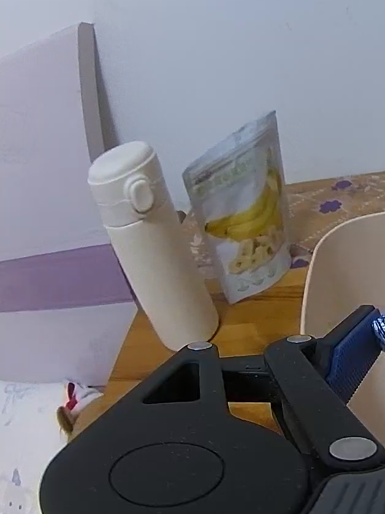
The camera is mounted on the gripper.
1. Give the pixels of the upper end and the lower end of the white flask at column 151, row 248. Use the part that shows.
column 117, row 146 and column 197, row 347
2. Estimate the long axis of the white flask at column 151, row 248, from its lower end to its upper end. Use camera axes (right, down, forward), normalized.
[-0.31, -0.80, -0.52]
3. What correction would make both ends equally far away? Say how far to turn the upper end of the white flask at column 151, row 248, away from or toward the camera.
Turn it away from the camera by 30 deg
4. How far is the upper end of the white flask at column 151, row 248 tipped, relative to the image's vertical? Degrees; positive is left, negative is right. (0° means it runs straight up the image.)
21
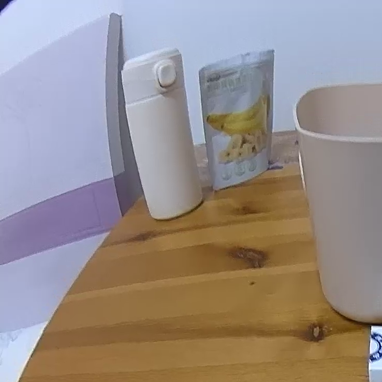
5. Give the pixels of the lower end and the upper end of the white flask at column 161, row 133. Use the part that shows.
column 177, row 216 and column 153, row 51
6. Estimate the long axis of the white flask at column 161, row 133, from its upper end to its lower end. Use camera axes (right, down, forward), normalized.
[0.21, 0.90, 0.38]
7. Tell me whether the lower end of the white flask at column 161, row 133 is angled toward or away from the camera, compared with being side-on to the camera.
Away from the camera
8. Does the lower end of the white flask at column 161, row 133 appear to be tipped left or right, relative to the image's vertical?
Right
